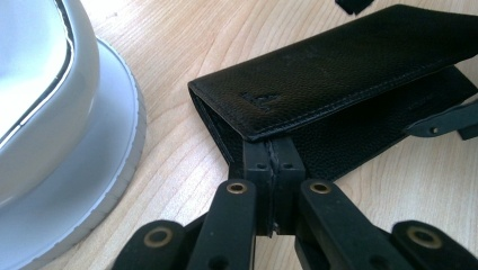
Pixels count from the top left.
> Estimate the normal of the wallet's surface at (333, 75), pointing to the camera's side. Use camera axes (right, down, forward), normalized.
(-0.15, -0.72, -0.67)
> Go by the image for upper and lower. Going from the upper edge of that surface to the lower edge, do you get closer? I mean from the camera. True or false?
True.
